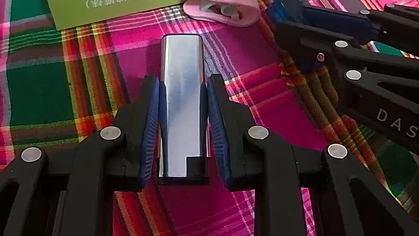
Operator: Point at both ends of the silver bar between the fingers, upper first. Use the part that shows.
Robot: <181, 34> and <187, 184>
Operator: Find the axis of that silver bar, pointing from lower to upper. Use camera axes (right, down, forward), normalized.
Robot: [-0.08, -0.95, 0.30]
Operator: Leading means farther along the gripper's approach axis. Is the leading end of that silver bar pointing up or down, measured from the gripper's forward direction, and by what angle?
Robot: 34 degrees up.
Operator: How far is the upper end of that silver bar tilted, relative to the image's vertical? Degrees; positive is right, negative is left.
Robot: -2
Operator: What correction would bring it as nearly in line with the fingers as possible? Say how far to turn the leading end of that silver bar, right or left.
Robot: Turn it 2 degrees right.
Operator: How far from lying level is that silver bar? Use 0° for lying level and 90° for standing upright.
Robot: 1 degree.
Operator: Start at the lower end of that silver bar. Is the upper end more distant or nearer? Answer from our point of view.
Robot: More distant.
